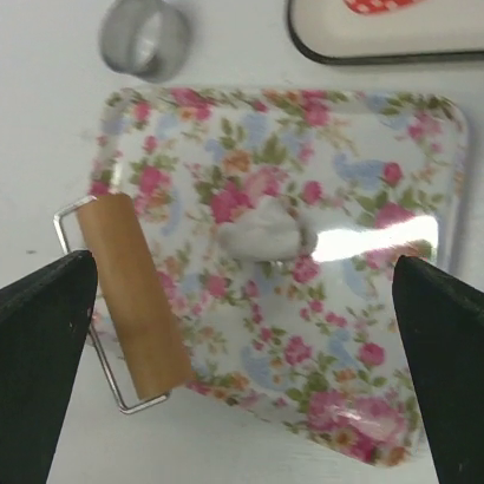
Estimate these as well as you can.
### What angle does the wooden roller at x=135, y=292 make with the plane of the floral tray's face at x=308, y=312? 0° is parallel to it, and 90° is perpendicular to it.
9 deg.

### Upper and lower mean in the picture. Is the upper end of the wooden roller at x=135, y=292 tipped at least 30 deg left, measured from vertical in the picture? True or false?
False.

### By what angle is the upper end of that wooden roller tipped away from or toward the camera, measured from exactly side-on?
6 deg away from the camera.

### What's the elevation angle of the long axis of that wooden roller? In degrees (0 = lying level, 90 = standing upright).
8 deg.

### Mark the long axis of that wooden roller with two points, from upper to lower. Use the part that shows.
x=100, y=196 and x=171, y=390

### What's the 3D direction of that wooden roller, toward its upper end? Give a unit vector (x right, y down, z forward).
[-0.38, -0.92, 0.11]

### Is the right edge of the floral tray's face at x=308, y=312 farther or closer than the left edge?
Closer.

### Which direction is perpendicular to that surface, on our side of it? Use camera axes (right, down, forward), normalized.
[-0.55, -0.04, -0.83]

